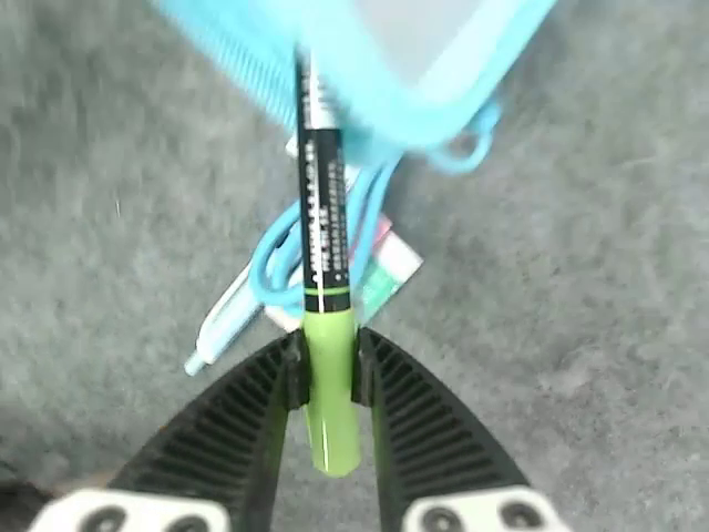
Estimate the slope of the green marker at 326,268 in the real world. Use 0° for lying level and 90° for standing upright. 8°
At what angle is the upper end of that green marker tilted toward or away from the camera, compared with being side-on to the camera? toward by 7°
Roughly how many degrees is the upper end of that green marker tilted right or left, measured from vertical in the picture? left by 3°
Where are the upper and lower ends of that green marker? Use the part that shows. 315,61 and 336,476
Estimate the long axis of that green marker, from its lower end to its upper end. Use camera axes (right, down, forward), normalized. [-0.04, -0.99, -0.10]
